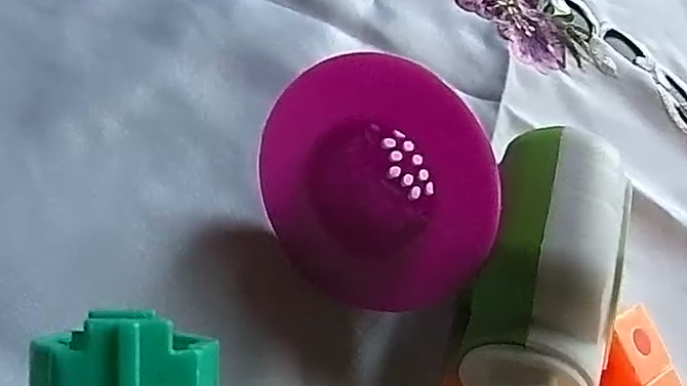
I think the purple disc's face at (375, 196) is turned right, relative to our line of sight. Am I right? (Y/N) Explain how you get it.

Normal (right, down, forward): x=-0.37, y=0.21, z=-0.91
Result: N

